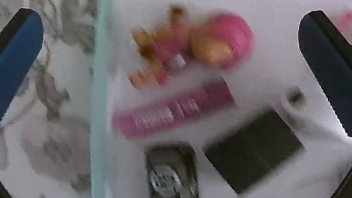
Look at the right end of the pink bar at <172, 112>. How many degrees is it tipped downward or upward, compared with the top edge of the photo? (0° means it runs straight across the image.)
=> 19° upward.
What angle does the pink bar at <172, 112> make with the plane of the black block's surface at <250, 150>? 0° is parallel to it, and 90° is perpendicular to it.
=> 4°.
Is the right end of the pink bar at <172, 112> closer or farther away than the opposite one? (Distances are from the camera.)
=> Closer.
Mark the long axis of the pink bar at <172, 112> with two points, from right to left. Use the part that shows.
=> <229, 89> and <114, 130>
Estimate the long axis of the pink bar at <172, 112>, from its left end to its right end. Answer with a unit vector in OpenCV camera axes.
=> x=0.92, y=-0.36, z=-0.18
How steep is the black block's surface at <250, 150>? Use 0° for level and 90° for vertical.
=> 3°.
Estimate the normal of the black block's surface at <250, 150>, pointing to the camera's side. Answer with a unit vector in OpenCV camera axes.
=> x=-0.11, y=0.03, z=-0.99
